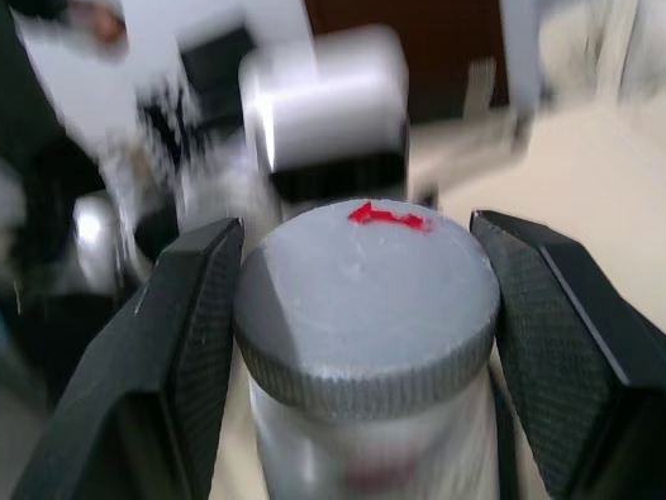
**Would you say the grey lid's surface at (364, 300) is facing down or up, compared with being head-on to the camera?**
up

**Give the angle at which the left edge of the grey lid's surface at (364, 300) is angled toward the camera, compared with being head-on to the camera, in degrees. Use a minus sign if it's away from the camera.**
-1

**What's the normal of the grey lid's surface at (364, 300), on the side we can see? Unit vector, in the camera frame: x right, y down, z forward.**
[-0.05, -0.74, -0.67]

